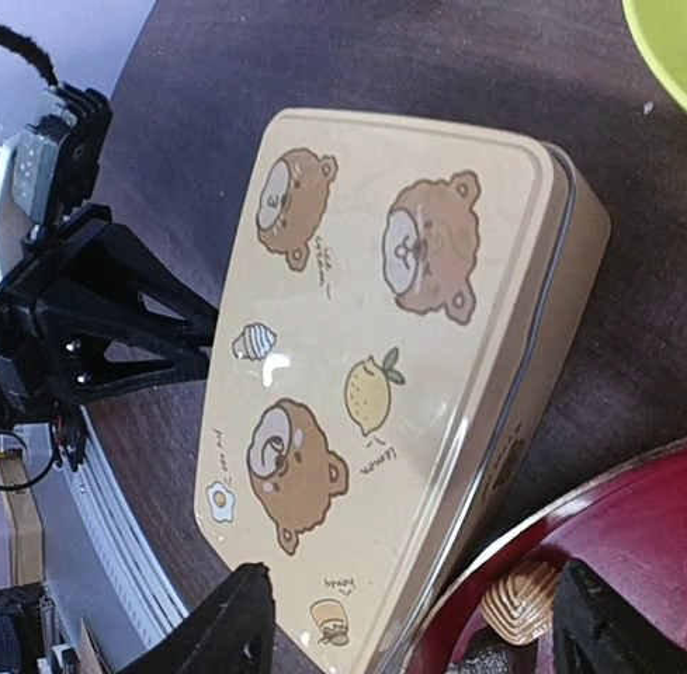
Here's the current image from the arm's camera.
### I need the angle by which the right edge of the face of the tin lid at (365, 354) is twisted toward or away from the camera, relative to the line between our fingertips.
toward the camera by 36 degrees

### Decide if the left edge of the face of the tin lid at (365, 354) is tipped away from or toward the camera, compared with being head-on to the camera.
away from the camera

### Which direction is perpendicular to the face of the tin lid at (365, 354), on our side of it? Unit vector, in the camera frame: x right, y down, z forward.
(-0.69, 0.01, -0.72)

